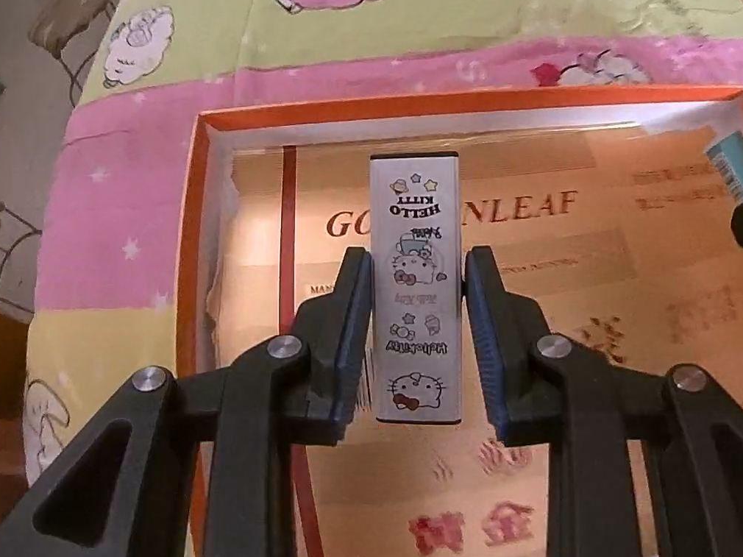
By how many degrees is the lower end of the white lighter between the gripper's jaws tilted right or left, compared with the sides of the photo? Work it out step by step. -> Ends: lower (418,425); upper (415,151)
Result: 1° right
